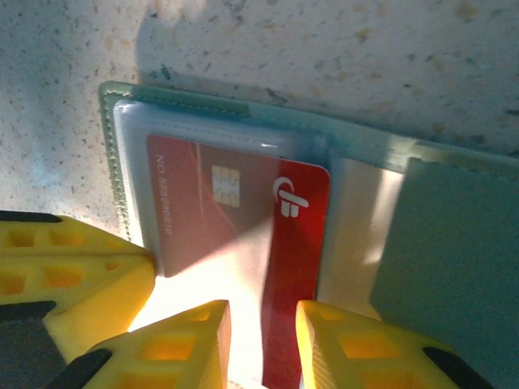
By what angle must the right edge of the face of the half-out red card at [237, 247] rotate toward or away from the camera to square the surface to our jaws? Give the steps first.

Normal (right, down, forward): [-0.50, 0.36, -0.79]
Line between the fingertips: [1.00, -0.01, -0.01]
Result: Turn it 29 deg away from the camera.

